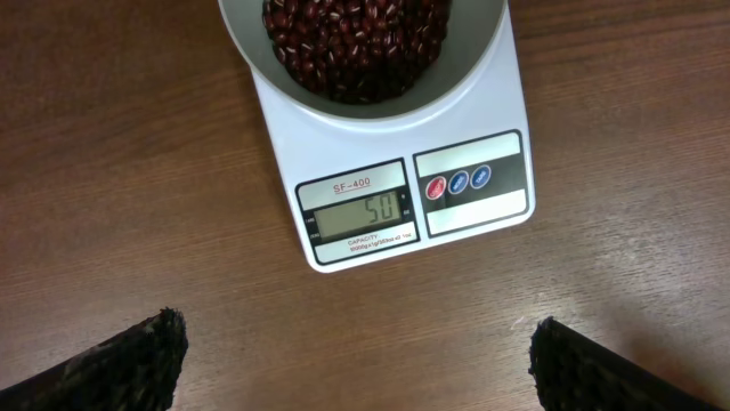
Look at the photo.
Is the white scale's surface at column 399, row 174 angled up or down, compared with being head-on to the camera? down
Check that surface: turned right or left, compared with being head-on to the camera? right
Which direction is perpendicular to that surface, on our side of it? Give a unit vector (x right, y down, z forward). [0.08, 0.25, -0.96]
